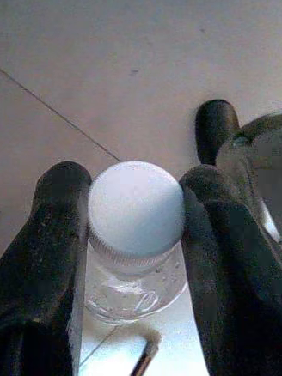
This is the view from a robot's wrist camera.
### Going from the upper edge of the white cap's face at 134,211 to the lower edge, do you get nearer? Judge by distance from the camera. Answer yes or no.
yes

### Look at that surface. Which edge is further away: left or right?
right

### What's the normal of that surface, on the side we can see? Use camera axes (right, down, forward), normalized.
[0.17, -0.27, -0.95]

